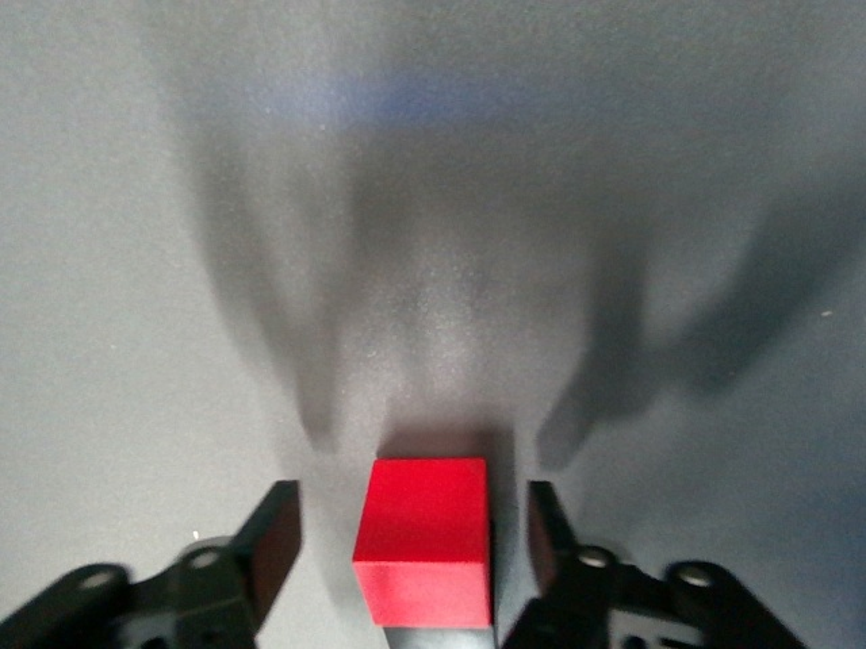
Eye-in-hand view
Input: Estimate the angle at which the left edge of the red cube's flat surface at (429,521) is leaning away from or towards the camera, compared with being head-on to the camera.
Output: 7° away from the camera
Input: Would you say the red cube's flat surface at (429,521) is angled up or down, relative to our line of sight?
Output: up
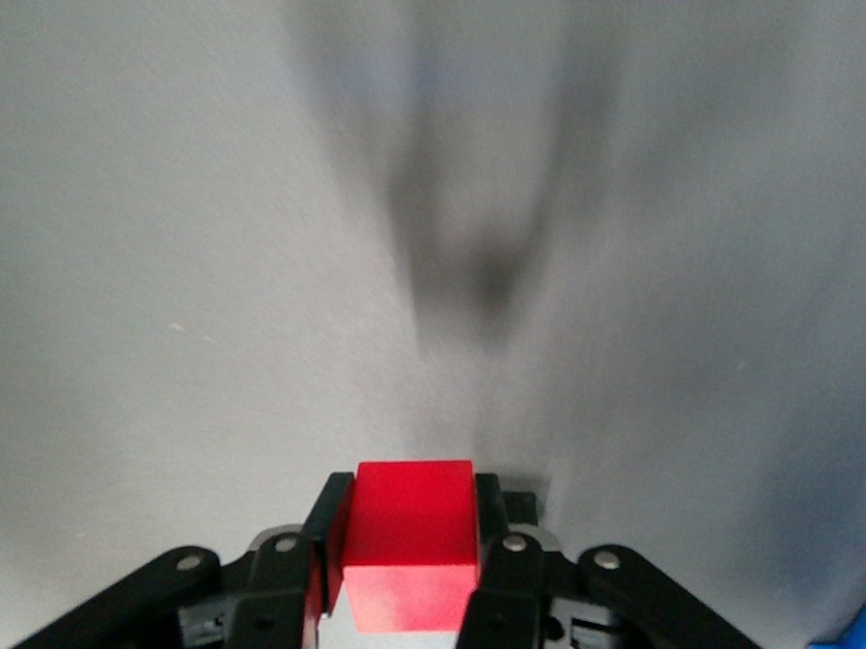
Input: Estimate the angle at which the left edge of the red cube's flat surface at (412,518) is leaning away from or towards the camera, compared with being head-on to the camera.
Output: 3° away from the camera
